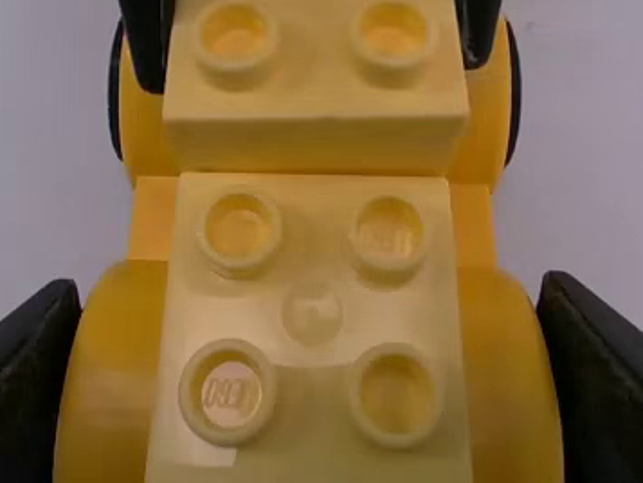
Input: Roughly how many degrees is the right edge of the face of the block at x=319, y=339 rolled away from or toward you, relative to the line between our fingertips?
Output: 0 deg
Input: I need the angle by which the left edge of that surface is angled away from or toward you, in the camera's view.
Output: 0 deg
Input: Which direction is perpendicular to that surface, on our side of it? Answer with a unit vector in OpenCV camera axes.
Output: [0.00, -0.26, -0.97]
